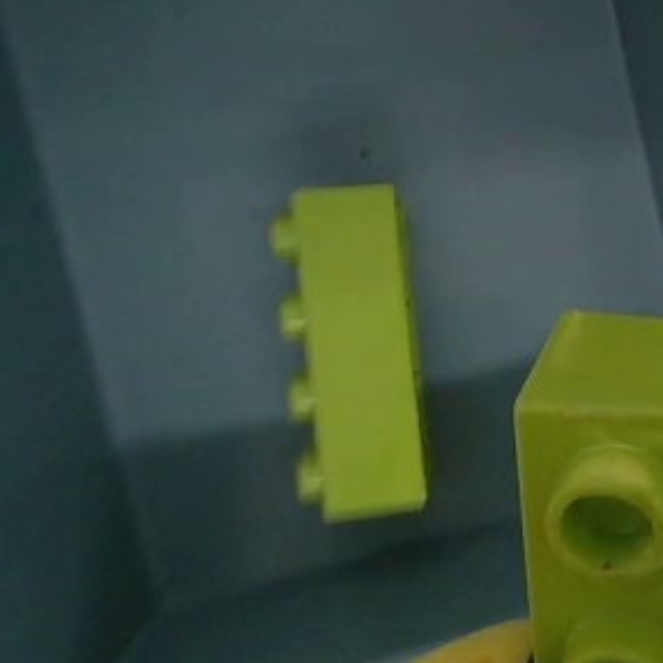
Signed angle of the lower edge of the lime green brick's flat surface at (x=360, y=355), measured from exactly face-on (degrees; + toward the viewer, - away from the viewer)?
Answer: -2
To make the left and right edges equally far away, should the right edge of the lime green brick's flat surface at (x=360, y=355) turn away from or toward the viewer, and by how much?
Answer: turn it 5 degrees away from the viewer
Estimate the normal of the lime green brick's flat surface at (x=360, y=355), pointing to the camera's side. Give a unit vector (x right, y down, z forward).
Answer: x=-0.12, y=0.01, z=-0.99
